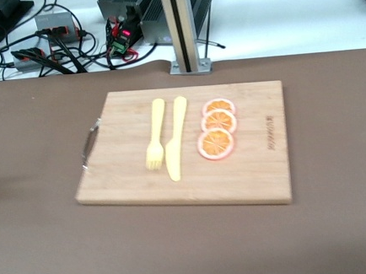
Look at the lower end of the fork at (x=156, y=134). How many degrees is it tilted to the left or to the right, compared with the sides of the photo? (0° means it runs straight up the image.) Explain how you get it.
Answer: Ends: lower (x=153, y=170); upper (x=158, y=98)
Result: 4 degrees left.
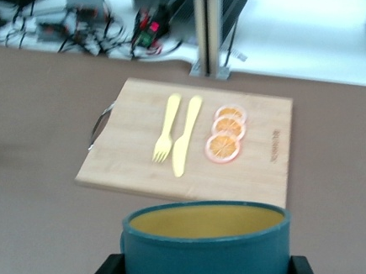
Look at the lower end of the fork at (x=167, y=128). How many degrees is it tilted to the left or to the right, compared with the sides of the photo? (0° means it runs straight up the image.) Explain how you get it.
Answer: Ends: lower (x=159, y=163); upper (x=175, y=93)
Result: 13 degrees left.
